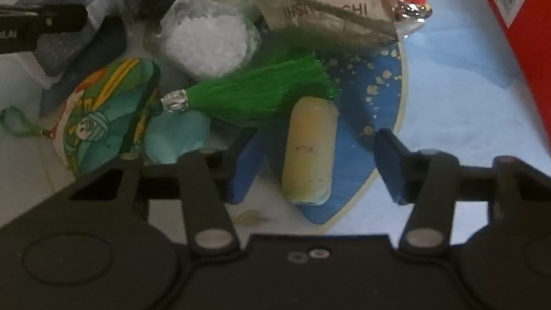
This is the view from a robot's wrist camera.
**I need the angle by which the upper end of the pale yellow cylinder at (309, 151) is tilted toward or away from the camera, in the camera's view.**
away by 23 deg

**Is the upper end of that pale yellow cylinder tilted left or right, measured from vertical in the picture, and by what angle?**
right by 6 deg

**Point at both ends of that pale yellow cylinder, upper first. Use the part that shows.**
(315, 97) and (303, 206)

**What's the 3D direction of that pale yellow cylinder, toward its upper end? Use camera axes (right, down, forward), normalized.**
x=0.15, y=-0.92, z=0.36

